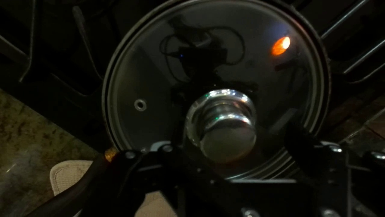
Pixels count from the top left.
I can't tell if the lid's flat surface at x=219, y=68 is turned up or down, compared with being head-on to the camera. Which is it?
down
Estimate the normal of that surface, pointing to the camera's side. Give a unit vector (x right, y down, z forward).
[0.05, 0.45, -0.89]
